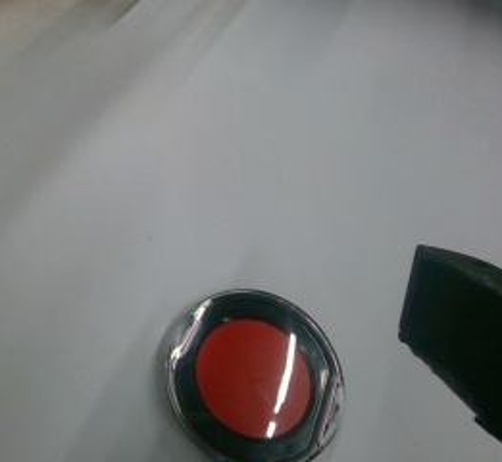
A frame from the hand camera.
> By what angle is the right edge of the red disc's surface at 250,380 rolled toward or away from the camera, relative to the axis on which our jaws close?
6 degrees away
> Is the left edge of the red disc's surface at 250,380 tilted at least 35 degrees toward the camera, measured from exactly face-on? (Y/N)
N
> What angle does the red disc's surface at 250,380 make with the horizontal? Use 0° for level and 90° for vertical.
2 degrees
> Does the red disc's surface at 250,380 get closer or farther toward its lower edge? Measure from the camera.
closer
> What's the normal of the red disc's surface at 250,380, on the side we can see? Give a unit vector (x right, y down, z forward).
x=0.27, y=-0.55, z=-0.79
